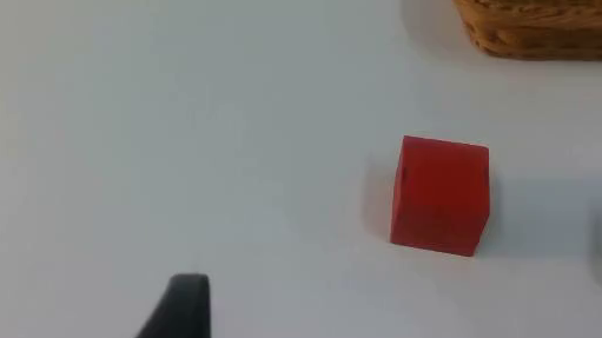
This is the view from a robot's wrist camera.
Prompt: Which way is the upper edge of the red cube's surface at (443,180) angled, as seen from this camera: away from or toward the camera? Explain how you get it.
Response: Normal (right, down, forward): [0.01, -0.59, -0.81]
Result: away

